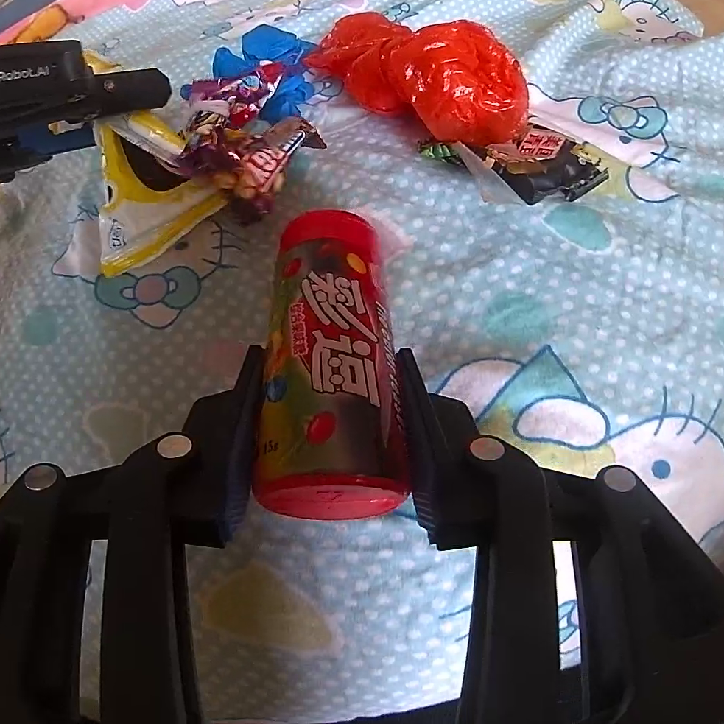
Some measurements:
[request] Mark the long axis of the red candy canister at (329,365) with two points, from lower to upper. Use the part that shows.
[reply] (330,520) and (328,209)
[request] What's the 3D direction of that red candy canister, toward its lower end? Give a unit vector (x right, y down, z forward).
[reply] (0.06, 0.81, -0.58)
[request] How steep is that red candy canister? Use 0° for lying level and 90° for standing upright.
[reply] 11°
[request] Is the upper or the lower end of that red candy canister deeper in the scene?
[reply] the upper end
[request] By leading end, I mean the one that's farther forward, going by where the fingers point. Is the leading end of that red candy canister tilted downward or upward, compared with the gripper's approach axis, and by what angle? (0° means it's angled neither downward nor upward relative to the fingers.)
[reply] upward by 25°
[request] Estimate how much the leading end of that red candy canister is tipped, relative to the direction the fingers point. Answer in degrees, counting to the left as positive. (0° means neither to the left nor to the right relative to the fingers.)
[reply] 1
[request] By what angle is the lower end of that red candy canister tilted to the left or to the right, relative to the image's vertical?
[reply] to the right by 1°
